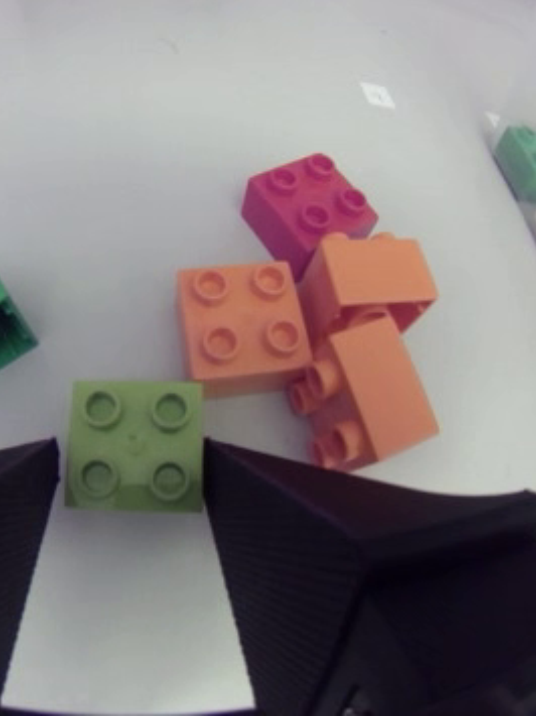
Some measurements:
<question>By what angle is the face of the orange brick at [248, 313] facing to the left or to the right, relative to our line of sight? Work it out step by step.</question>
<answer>Normal (right, down, forward): (0.19, -0.34, -0.92)
Result: 9 deg to the right</answer>
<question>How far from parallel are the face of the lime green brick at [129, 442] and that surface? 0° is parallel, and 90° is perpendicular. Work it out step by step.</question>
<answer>Normal (right, down, forward): (0.23, -0.21, -0.95)
Other normal: (0.19, -0.34, -0.92)
Result: 8 deg</answer>
